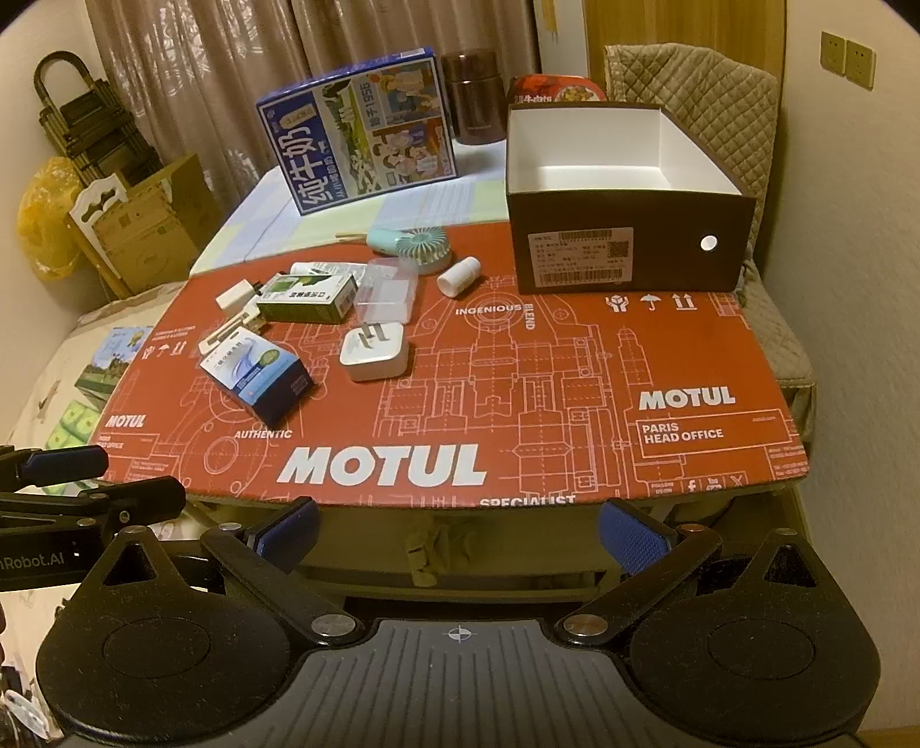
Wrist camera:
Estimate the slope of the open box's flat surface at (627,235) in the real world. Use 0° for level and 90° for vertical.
90 degrees.
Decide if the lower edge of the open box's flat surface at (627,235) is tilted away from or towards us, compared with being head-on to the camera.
Away.
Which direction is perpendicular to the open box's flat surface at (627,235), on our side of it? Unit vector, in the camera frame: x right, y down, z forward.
(-0.09, 0.76, -0.64)
